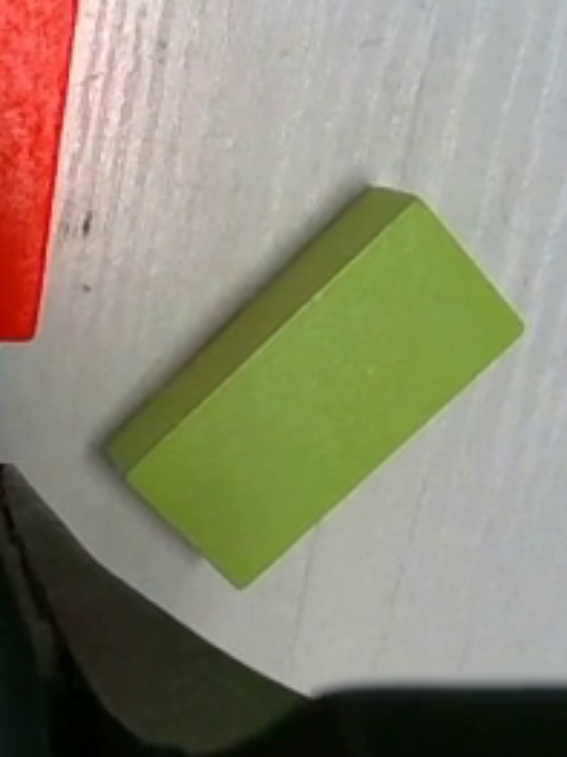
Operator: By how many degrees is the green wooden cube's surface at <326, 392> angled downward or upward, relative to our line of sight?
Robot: 18° down.
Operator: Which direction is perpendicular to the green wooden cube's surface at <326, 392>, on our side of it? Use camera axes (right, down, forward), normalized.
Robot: x=0.35, y=0.28, z=-0.89
